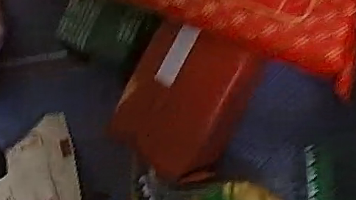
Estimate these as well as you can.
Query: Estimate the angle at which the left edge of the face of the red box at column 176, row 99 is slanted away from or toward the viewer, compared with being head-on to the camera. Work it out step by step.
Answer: Normal (right, down, forward): x=-0.41, y=-0.16, z=-0.90
Result: 24° away.
